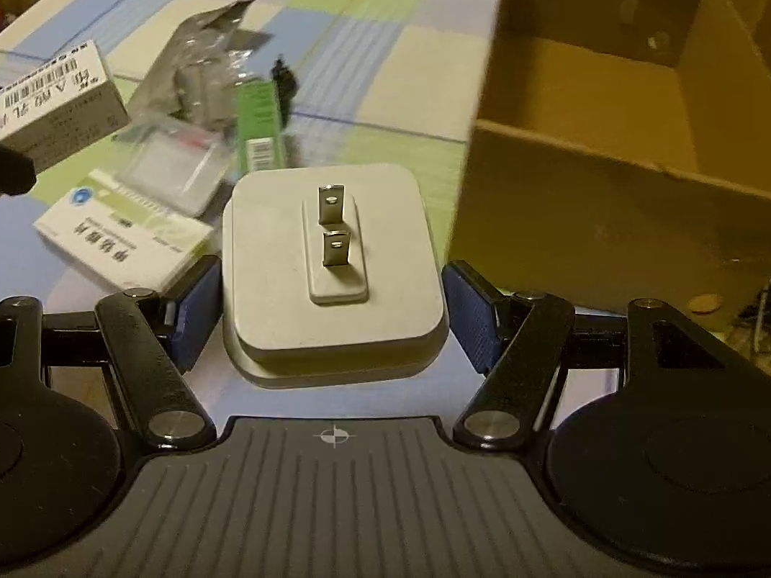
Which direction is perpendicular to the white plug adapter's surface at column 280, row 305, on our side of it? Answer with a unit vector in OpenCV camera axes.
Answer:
x=0.08, y=-0.46, z=-0.88
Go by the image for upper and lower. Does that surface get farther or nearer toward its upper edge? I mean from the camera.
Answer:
Farther.
